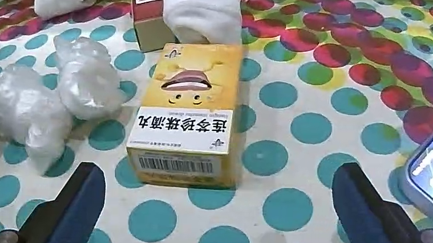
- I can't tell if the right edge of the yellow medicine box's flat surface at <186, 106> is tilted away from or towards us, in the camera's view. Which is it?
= towards us
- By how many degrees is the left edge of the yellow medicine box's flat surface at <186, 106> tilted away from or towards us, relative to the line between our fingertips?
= 5° away from us
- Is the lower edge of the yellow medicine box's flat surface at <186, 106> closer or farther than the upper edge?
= closer
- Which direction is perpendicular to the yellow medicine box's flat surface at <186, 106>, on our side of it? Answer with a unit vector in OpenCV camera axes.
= x=-0.08, y=-0.66, z=-0.75
